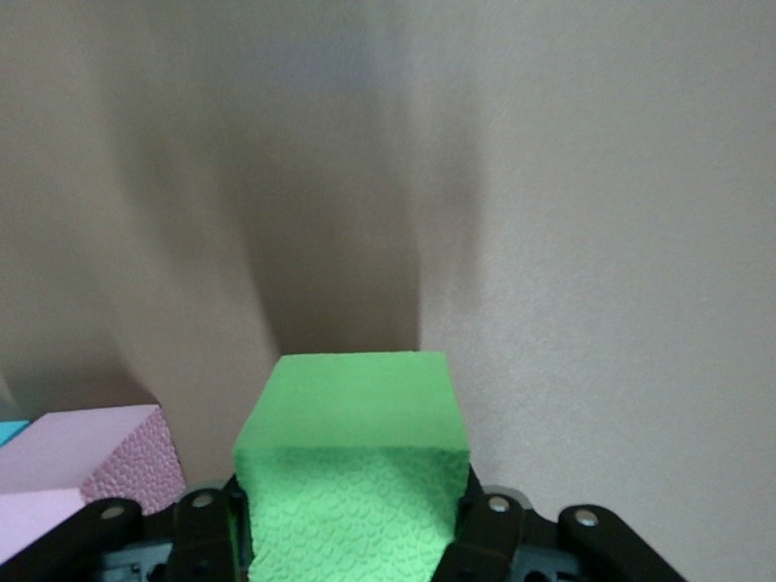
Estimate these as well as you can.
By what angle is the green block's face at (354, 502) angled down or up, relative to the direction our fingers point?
7° down

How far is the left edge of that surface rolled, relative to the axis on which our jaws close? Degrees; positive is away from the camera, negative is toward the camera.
1

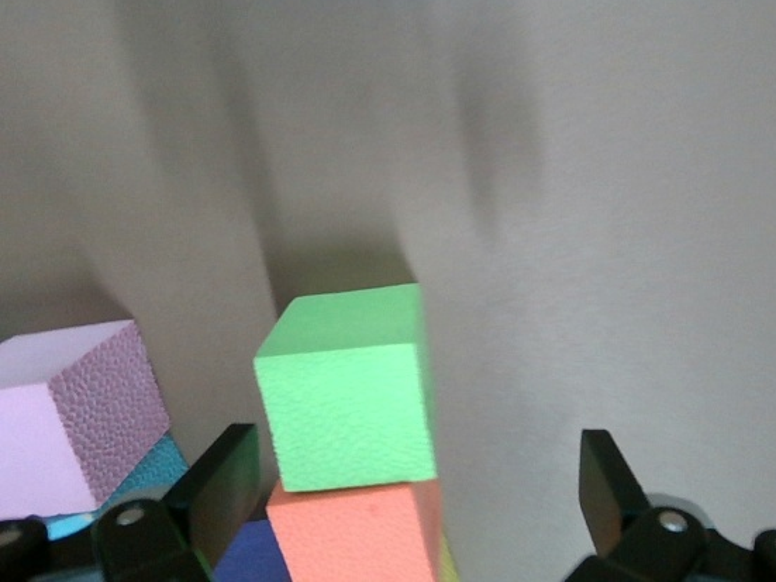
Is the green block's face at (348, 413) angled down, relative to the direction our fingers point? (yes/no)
Yes

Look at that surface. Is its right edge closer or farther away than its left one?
Closer

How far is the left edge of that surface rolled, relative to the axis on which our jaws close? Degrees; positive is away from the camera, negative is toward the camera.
0

